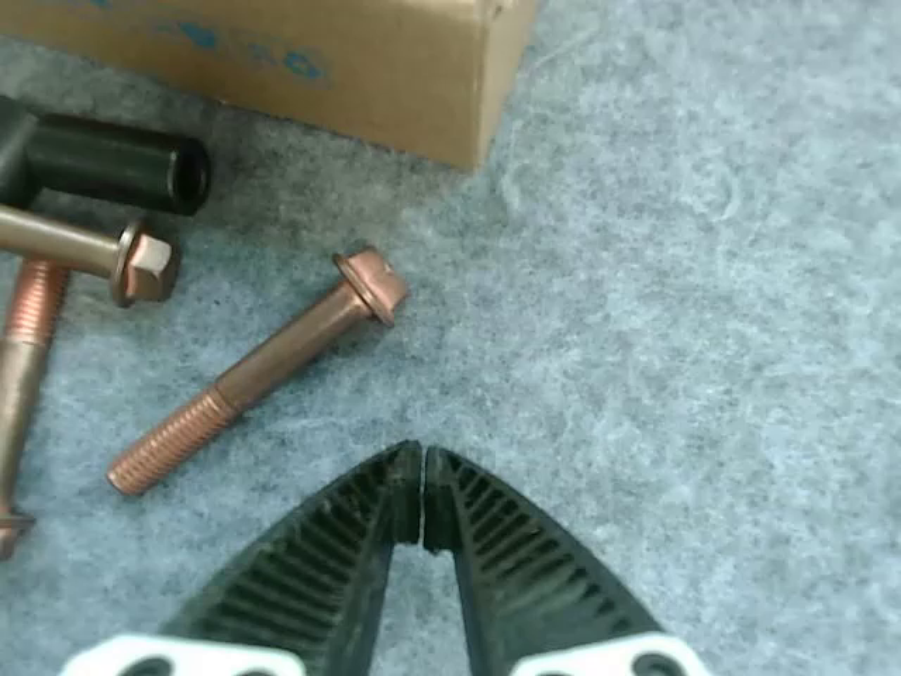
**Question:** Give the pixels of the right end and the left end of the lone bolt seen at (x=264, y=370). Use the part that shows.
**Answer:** (x=394, y=270) and (x=113, y=486)

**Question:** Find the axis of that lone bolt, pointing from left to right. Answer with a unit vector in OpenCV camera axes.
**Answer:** [0.79, -0.62, 0.04]

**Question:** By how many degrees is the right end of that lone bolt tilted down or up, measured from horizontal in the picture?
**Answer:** up by 37°

